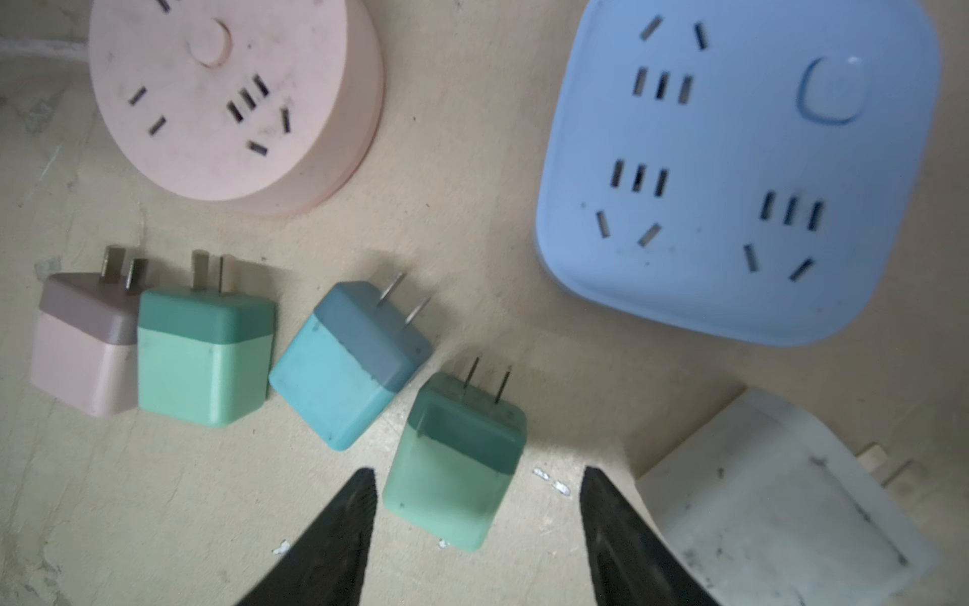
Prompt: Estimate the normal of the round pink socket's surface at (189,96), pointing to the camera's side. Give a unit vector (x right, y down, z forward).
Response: (-0.13, 0.07, -0.99)

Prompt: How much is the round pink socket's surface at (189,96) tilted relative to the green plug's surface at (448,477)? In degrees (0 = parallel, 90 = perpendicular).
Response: 1 degree.

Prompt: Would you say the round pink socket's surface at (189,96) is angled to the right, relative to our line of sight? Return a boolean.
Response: False

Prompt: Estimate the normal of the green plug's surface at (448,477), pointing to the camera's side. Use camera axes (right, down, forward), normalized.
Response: (-0.12, 0.09, -0.99)

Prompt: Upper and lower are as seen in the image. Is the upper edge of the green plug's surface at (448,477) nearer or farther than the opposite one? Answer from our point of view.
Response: Nearer.

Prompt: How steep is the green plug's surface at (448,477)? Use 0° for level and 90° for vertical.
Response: 1 degree.

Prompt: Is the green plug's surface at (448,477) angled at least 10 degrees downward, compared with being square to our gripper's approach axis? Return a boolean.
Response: False

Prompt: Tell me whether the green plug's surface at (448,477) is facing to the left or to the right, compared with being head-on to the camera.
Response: To the left.

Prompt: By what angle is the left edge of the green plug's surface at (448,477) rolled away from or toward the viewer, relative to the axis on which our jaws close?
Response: Away from the viewer by 9 degrees.

